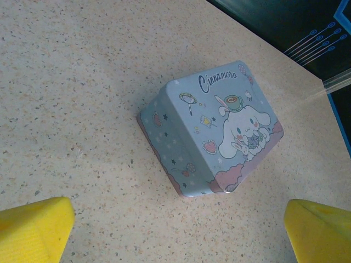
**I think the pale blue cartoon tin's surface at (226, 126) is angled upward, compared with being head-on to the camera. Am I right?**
Yes

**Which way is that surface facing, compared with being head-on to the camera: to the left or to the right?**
Right

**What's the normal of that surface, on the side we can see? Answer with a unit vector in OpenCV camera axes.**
x=0.55, y=-0.34, z=-0.77

